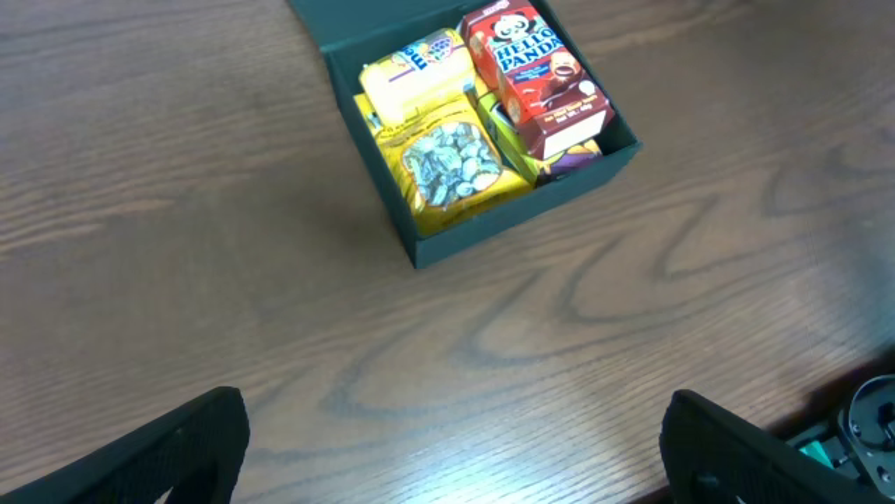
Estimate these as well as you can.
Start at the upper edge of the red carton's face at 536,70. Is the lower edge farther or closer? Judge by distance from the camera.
Closer.
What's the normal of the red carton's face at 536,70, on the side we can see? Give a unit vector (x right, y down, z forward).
x=-0.13, y=-0.34, z=-0.93
